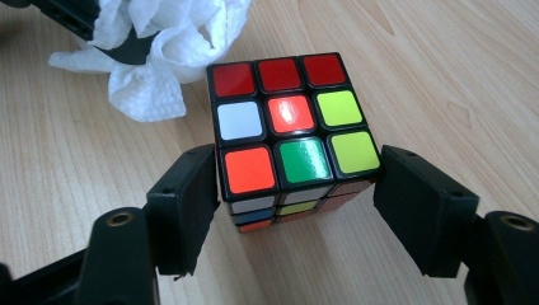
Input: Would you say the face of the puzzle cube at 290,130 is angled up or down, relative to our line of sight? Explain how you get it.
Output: Normal (right, down, forward): x=0.11, y=-0.37, z=-0.92
Result: up
